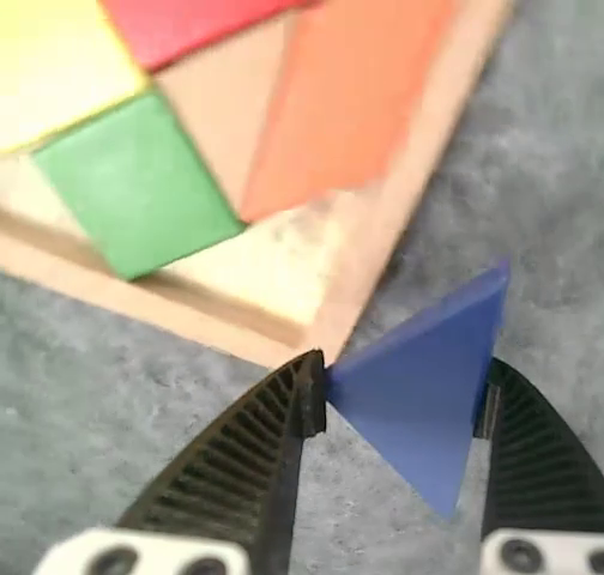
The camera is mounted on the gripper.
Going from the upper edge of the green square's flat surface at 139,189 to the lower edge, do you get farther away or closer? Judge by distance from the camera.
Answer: Farther away.
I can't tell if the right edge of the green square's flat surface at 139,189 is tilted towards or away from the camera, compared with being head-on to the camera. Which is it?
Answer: Towards.
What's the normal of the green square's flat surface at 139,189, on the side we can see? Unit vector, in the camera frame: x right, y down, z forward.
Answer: [-0.13, 0.49, -0.86]
